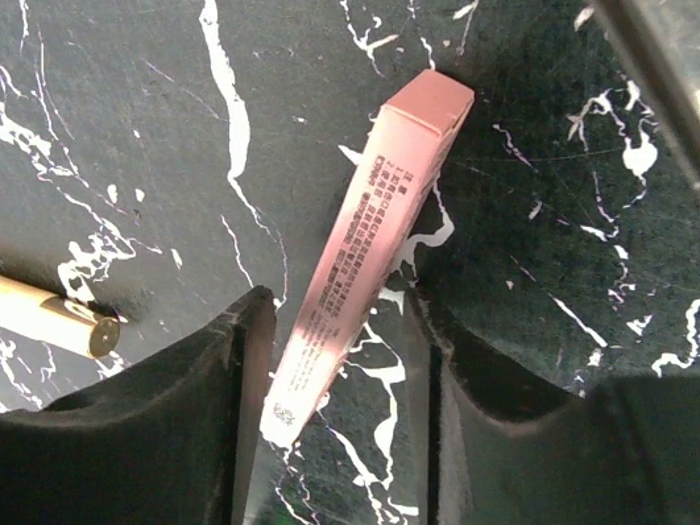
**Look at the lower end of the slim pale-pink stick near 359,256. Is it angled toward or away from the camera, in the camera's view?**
Away

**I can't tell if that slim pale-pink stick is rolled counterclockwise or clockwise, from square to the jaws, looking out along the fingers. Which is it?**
Clockwise

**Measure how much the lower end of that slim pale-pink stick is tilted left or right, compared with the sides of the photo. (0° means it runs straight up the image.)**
24 degrees left

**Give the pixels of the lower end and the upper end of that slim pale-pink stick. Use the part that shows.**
276,445 and 439,72

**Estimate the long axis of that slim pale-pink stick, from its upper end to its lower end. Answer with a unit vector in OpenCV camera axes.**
x=-0.29, y=0.68, z=0.68

